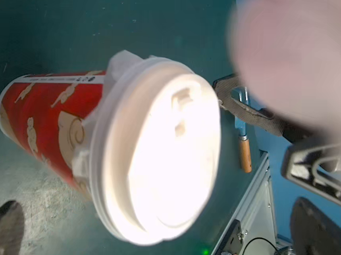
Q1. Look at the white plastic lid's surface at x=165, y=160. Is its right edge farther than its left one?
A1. yep

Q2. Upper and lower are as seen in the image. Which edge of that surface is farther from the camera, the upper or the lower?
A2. the lower edge

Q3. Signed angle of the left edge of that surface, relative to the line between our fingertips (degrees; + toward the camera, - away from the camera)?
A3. 44

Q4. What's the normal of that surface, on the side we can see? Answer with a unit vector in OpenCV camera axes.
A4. x=0.73, y=0.27, z=-0.63

